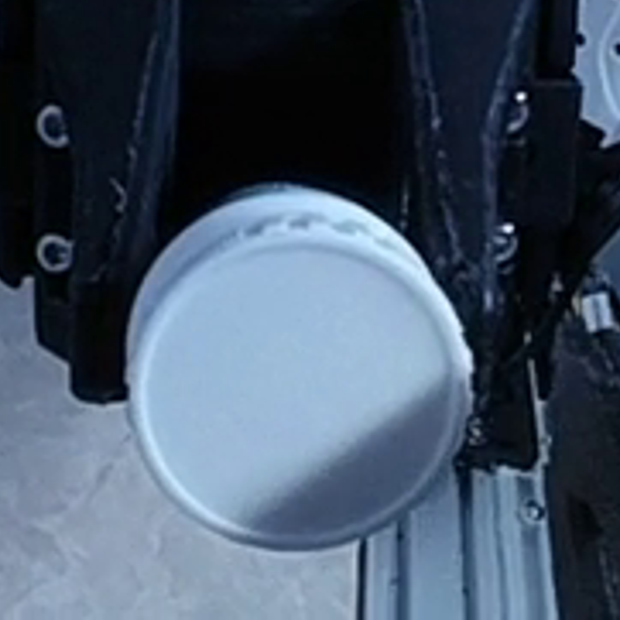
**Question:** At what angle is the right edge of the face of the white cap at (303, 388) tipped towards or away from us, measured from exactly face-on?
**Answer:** 1° away.

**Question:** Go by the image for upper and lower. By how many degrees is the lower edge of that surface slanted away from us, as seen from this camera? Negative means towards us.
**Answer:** 12

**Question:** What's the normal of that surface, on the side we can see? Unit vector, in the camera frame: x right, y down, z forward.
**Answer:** x=0.02, y=0.15, z=-0.99

